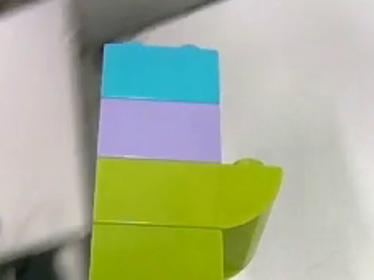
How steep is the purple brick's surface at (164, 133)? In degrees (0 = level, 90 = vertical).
21 degrees.
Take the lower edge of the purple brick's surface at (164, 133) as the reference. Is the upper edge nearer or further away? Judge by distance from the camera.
Further away.
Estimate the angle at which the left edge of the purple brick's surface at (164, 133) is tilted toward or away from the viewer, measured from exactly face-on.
Toward the viewer by 2 degrees.
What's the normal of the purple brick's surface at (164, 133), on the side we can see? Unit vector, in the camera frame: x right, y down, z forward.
[0.06, -0.64, -0.77]
